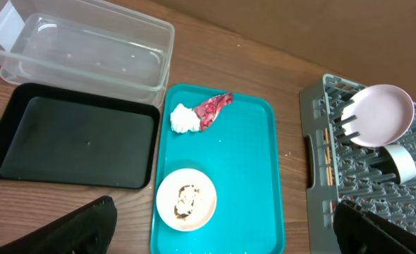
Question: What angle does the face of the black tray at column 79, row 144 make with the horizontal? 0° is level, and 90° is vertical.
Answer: 0°.

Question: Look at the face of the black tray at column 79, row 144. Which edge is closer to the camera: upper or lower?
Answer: The lower edge.

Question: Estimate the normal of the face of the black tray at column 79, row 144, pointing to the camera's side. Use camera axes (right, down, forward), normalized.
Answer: x=0.27, y=-0.35, z=-0.90

